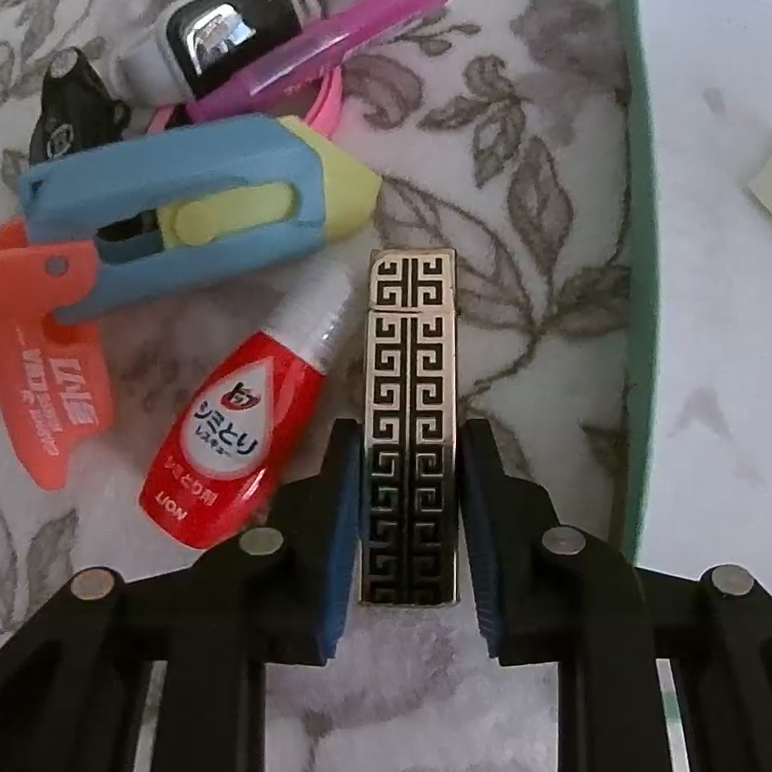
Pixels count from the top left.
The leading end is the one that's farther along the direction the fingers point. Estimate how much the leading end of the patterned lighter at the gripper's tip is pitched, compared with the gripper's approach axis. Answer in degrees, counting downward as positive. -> -54
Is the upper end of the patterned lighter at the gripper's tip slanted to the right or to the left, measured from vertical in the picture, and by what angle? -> 0 deg
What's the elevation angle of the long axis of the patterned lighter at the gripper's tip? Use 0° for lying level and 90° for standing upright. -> 6 deg
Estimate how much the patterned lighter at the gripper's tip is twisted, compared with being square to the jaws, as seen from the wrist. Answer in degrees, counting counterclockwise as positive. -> 0
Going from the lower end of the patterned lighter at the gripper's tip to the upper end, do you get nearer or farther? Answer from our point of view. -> farther
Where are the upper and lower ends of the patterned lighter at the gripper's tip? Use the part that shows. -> <411, 248> and <410, 606>
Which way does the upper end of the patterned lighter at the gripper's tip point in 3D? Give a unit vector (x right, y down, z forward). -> (0.02, -0.98, 0.20)
